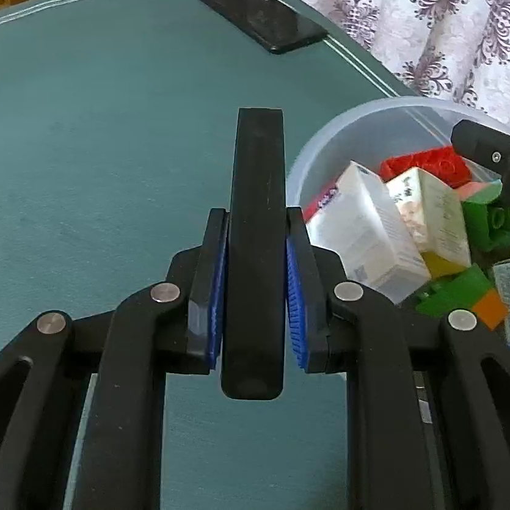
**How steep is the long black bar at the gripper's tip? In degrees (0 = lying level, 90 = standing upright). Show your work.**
Ends: upper (x=258, y=108); lower (x=254, y=399)
Axis, lower to upper (right, down, forward): (0.01, -0.93, 0.36)
Up: (0.06, -0.45, -0.89)
Result: 6 deg

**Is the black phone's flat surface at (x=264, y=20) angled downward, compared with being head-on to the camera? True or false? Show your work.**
Normal (right, down, forward): (0.05, -0.45, -0.89)
Result: false

